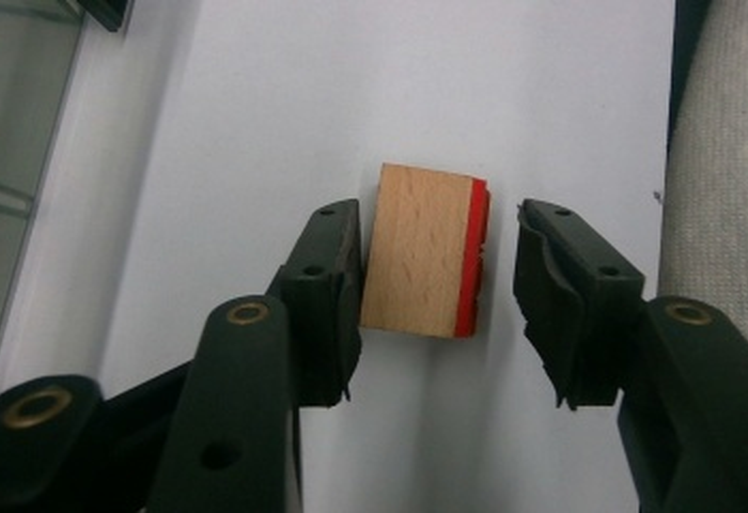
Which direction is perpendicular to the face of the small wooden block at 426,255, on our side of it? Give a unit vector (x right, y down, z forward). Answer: x=0.01, y=-0.13, z=-0.99
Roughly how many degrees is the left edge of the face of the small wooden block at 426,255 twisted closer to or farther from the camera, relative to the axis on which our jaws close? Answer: 5° closer.
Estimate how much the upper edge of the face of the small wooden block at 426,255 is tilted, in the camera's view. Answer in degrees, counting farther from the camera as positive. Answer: 8
